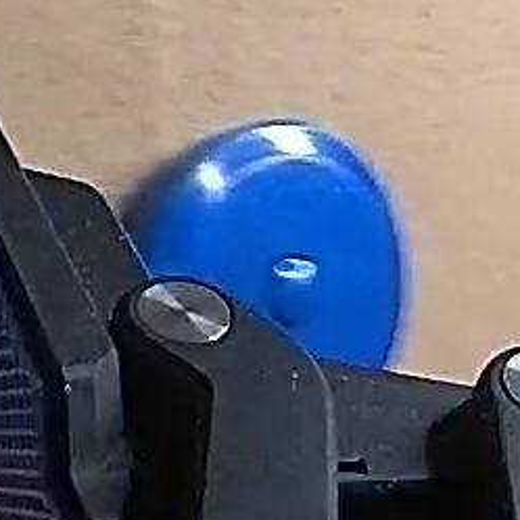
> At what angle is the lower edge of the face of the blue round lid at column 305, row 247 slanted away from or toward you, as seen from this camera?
Toward by 6 deg
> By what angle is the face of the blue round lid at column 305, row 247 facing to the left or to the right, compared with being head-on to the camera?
Right by 41 deg
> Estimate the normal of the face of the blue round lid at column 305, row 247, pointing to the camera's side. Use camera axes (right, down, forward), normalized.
(0.63, -0.07, -0.77)
